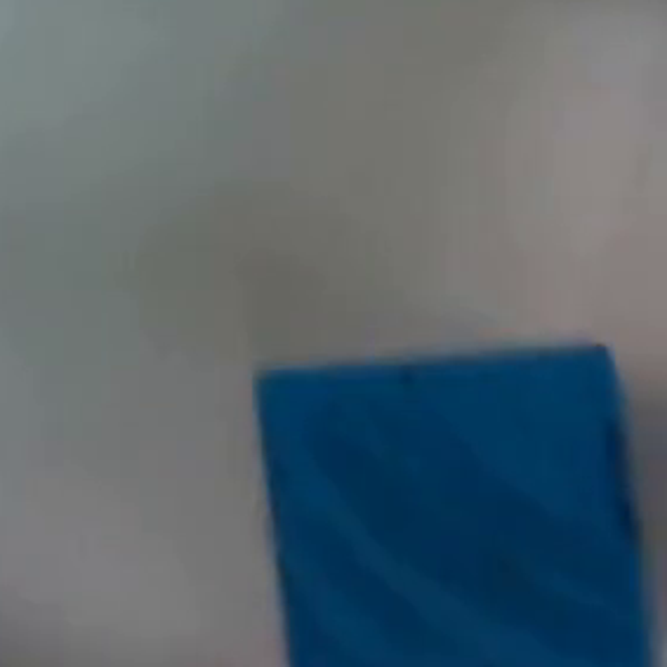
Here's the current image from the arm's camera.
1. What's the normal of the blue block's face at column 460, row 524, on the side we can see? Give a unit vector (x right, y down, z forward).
x=-0.01, y=-0.18, z=-0.98
